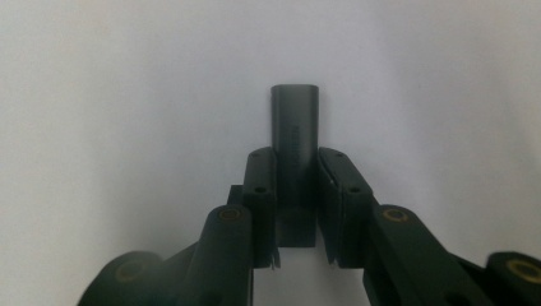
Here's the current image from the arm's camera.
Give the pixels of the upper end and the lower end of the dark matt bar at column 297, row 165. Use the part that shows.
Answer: column 297, row 85 and column 297, row 247
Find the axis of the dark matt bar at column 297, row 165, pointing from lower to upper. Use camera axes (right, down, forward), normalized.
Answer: [0.00, -1.00, -0.01]
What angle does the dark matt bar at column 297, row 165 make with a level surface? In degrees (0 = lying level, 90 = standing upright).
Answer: 4°
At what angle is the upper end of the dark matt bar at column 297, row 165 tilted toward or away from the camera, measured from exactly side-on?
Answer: Toward the camera by 4°
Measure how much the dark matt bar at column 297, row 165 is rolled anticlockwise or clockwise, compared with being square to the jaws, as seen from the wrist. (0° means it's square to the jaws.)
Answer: 0°
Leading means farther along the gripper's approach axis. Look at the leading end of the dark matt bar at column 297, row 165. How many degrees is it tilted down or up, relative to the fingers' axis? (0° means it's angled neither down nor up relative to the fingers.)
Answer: Up by 73°
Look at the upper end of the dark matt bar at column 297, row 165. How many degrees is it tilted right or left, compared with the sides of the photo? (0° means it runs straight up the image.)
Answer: 0°
